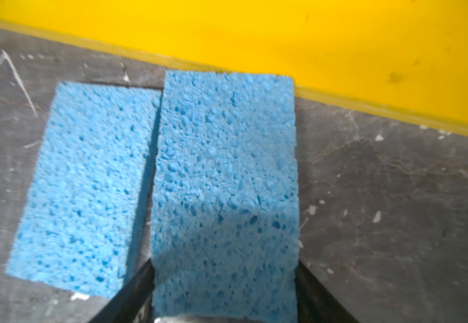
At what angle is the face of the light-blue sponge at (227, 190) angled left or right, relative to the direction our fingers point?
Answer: Left by 2°
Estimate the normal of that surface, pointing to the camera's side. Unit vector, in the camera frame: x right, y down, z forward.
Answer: (0.03, -0.26, -0.96)
